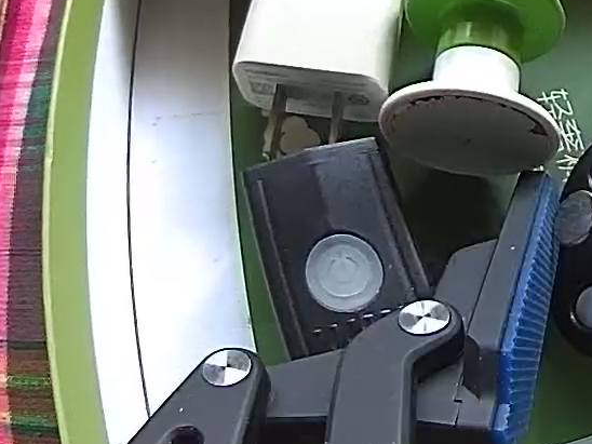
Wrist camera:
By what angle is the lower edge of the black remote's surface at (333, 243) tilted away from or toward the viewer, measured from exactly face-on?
18 deg toward the viewer

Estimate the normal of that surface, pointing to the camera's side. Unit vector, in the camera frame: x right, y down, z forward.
x=-0.15, y=-0.33, z=-0.93

